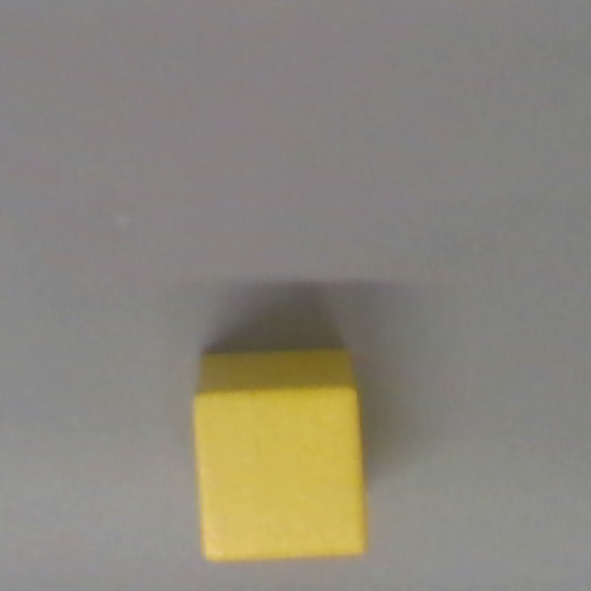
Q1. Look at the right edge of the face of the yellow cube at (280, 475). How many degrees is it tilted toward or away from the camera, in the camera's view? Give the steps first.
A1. Normal (right, down, forward): [0.03, 0.19, -0.98]
Result: 1° away from the camera.

